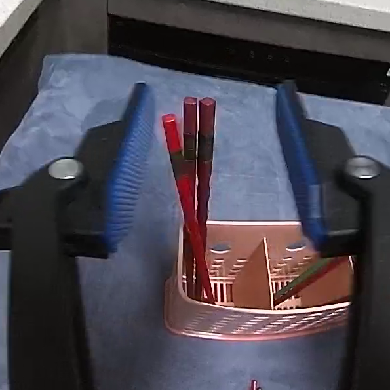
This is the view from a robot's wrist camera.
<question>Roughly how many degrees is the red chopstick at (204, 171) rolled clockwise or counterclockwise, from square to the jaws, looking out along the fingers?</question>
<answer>clockwise by 2 degrees</answer>
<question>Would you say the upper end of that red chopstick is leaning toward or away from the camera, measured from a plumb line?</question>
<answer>away</answer>
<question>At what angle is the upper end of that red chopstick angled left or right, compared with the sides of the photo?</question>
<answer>right by 3 degrees</answer>
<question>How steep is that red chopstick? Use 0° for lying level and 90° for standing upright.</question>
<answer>69 degrees</answer>
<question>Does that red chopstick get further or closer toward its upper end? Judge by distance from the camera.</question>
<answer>closer</answer>
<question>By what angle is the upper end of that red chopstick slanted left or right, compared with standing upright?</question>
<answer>left by 11 degrees</answer>
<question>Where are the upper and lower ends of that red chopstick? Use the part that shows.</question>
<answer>(207, 97) and (200, 243)</answer>
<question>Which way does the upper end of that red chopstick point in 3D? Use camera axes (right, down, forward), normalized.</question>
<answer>x=0.02, y=-0.73, z=-0.68</answer>
